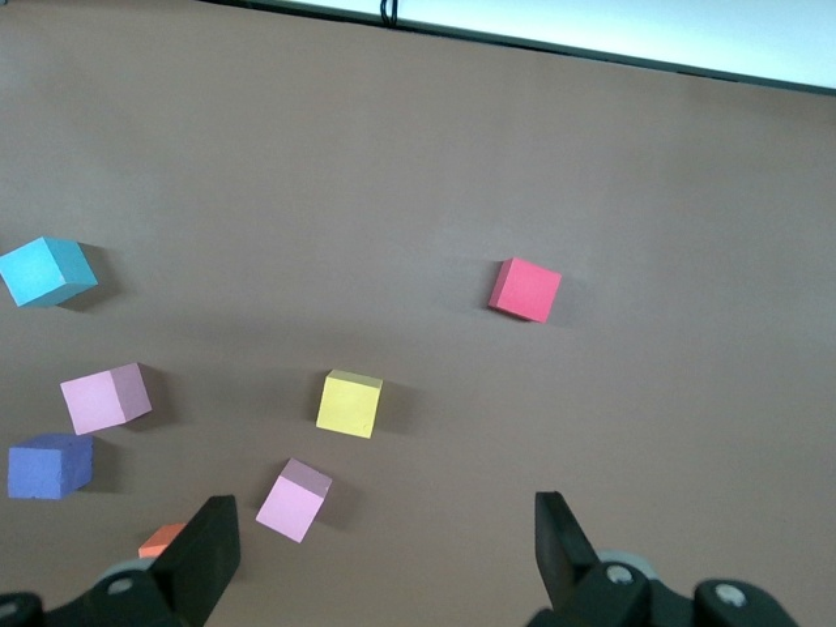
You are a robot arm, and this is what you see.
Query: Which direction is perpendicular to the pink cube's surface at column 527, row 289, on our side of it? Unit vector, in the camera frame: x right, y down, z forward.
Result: x=-0.02, y=0.05, z=-1.00
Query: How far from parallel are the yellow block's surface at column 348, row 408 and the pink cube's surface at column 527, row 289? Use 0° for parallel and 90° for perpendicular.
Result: 1°
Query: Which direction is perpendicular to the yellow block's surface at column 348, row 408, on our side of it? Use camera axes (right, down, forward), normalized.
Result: x=-0.02, y=0.03, z=-1.00
